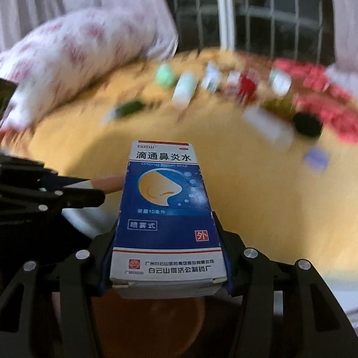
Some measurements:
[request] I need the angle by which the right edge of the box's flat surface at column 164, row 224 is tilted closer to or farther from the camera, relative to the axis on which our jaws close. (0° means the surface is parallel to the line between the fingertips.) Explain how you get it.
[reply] Normal (right, down, forward): x=0.14, y=-0.76, z=-0.64
Line between the fingertips: x=1.00, y=0.00, z=0.06
Result: Farther by 5°.
